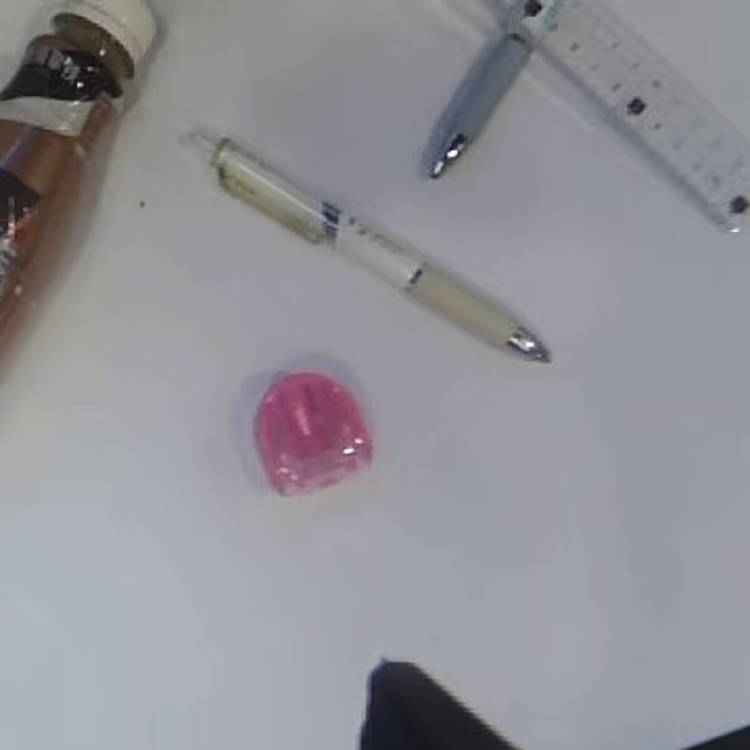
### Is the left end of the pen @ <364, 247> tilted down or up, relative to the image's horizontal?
Up.

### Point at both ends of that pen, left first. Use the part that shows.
<185, 141> and <552, 357>

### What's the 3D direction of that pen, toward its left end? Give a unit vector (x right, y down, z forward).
x=-0.84, y=-0.53, z=-0.07

